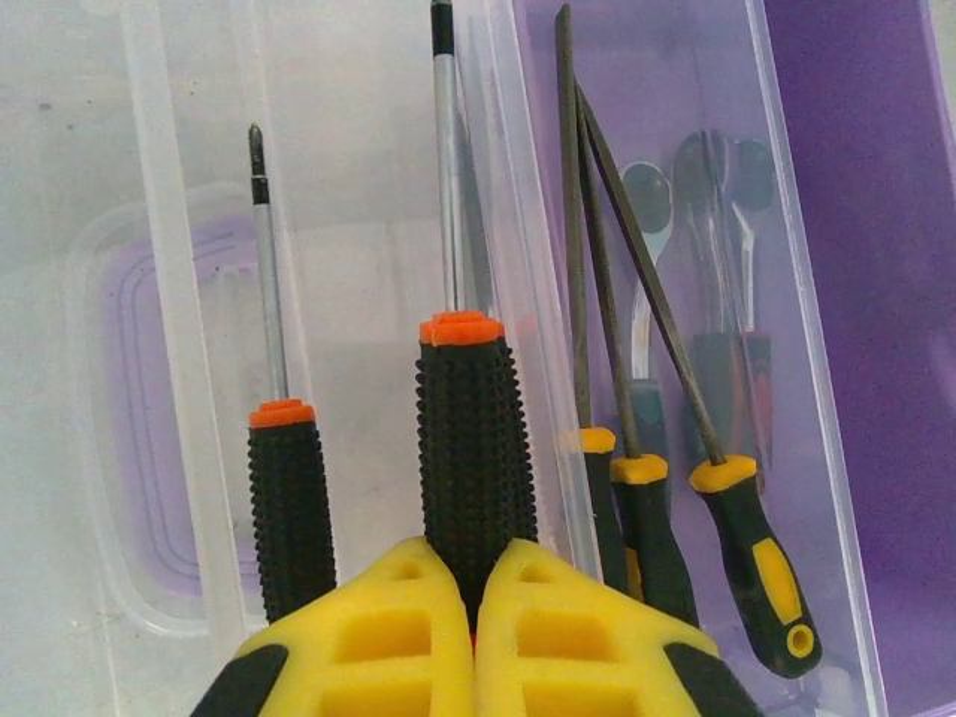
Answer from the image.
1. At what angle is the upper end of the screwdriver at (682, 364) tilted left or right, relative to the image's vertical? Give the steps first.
Ends: upper (576, 88); lower (799, 676)
Result: left by 21°
